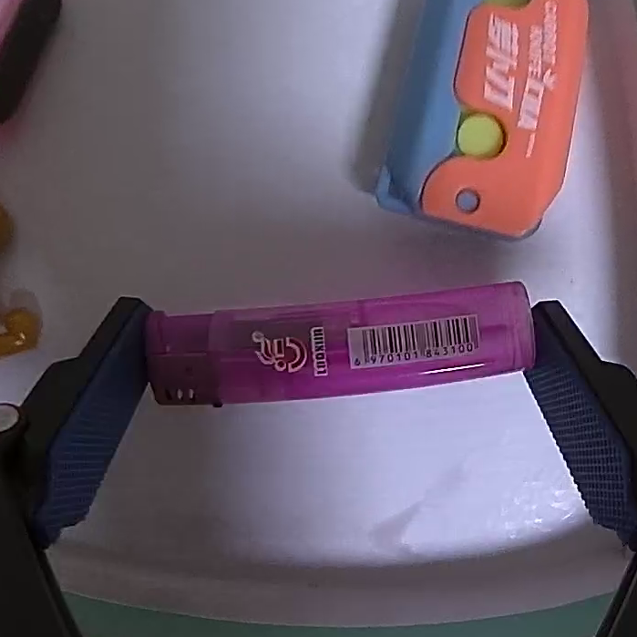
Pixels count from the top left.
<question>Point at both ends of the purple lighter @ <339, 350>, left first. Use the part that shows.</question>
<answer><145, 364> and <532, 320></answer>
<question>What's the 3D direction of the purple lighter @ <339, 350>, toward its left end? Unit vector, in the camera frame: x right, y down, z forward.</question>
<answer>[-0.99, 0.11, 0.02]</answer>
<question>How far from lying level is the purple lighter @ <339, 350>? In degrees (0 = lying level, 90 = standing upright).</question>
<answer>5°.</answer>
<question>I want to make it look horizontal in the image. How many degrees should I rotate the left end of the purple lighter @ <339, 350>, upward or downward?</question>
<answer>Turn it up by 7°.</answer>
